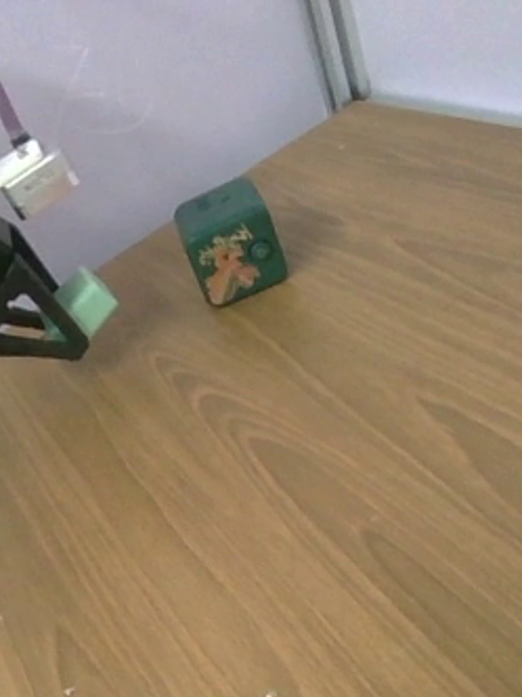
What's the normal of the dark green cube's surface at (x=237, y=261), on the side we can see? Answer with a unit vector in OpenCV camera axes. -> [0.20, 0.52, -0.83]
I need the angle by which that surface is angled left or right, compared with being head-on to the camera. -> 12° right.
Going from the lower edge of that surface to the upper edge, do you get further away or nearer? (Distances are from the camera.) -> Nearer.
